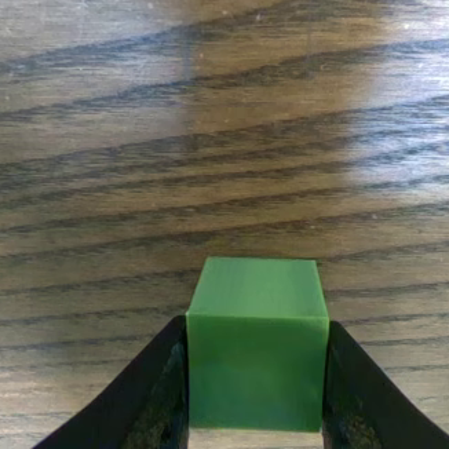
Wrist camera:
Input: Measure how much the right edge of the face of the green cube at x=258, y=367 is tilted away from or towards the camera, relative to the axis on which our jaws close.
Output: 4 degrees away
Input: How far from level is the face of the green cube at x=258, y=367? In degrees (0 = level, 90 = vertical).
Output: 8 degrees
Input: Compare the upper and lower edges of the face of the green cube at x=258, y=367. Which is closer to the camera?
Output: upper
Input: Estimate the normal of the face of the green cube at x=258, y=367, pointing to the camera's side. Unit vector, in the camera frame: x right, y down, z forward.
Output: x=-0.08, y=0.18, z=-0.98
